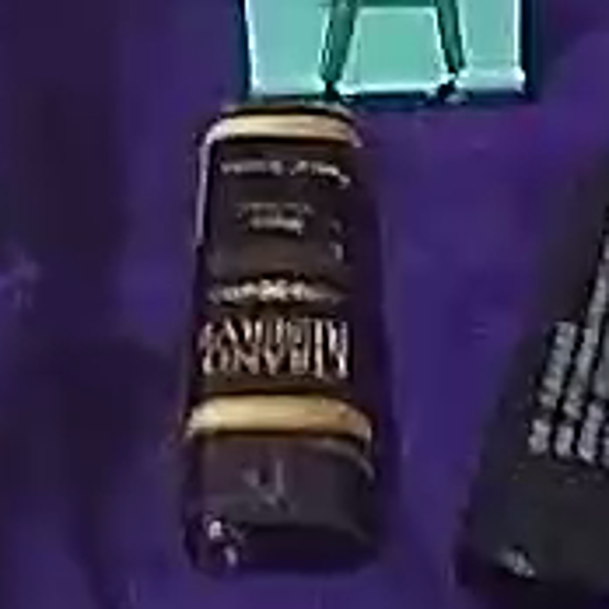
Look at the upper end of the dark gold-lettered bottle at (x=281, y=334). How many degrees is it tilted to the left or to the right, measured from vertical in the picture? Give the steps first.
Ends: upper (x=290, y=97); lower (x=276, y=571)
Result: right by 2 degrees

